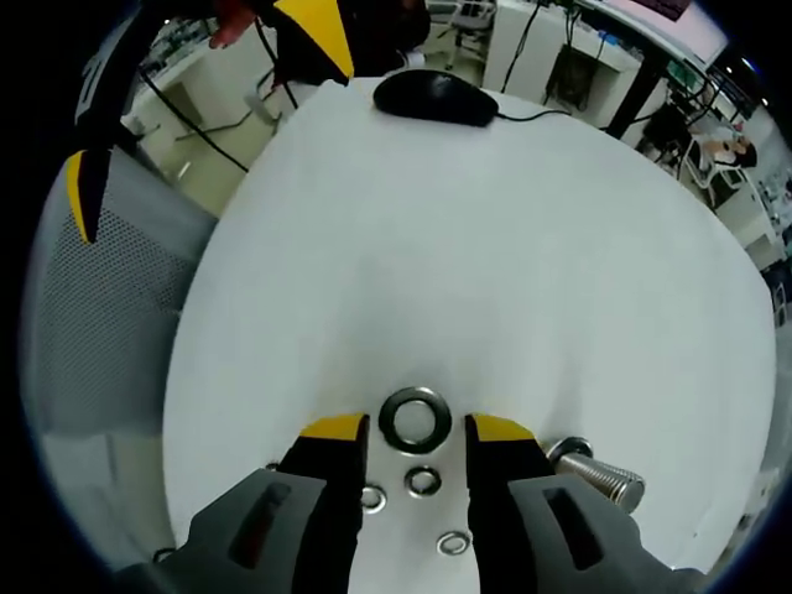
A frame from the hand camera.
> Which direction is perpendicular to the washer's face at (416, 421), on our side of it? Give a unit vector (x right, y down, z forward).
[-0.05, -0.31, -0.95]
